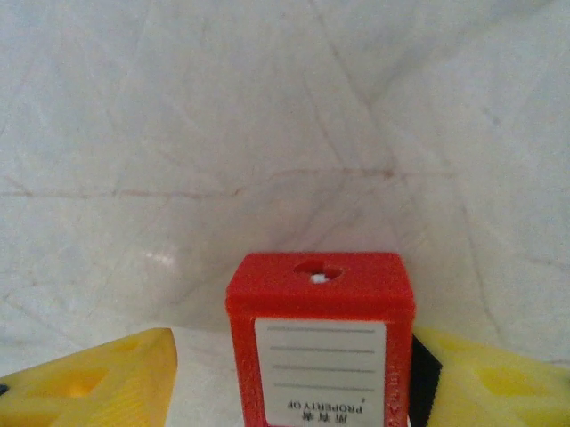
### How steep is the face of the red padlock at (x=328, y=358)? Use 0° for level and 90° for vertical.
1°.

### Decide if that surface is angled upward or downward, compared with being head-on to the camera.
Down.

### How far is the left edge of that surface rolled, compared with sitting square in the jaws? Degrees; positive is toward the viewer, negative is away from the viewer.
-7

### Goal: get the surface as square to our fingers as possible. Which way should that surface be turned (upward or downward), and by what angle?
Turn it down by 8°.

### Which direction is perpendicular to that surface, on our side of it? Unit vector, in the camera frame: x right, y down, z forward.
[-0.13, 0.32, -0.94]

